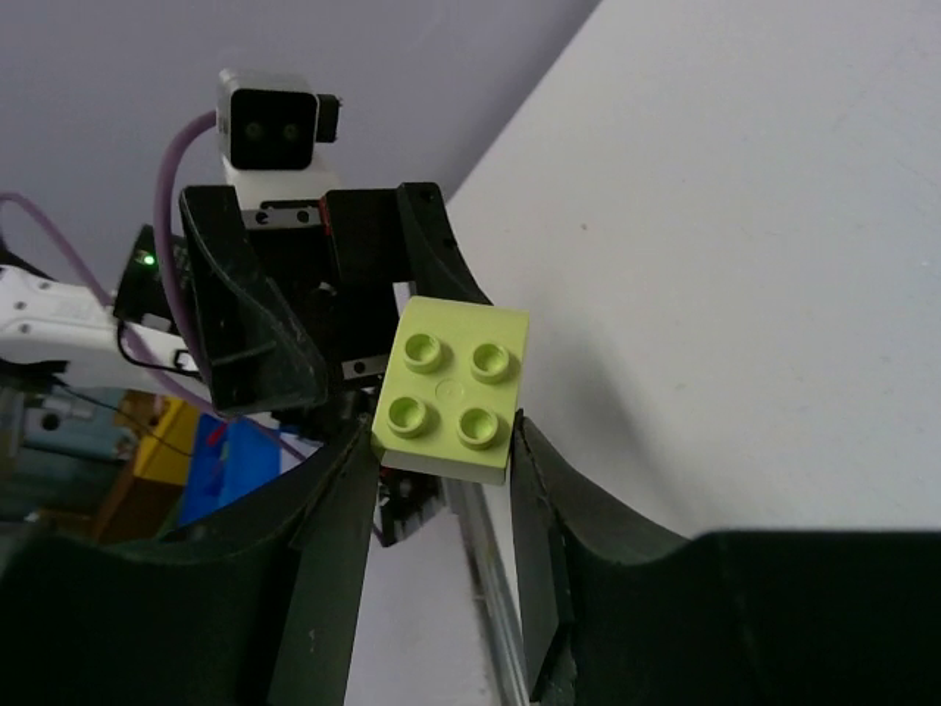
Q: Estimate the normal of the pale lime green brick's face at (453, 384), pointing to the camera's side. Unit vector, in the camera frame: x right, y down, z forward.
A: (0.02, -0.44, -0.90)
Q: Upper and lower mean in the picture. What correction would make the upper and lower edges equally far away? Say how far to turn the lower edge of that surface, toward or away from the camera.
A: turn it 23° away from the camera
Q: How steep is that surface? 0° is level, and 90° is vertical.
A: 51°
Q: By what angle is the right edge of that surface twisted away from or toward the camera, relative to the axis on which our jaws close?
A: 1° away
